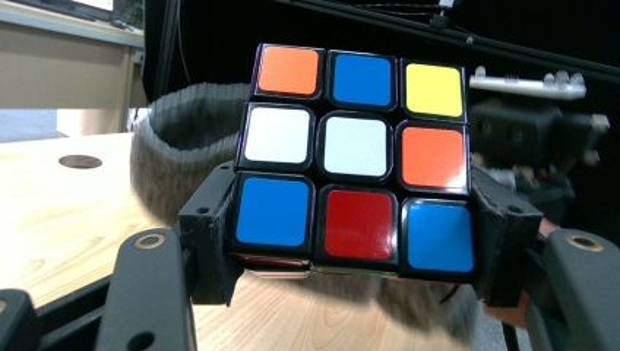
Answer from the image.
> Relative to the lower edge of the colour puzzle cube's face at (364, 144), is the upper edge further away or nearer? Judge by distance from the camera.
further away
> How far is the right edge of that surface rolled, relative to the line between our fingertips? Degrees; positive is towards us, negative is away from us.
1
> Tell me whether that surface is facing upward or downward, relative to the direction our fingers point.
up
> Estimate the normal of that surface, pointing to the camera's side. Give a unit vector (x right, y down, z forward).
[-0.01, -0.29, -0.96]
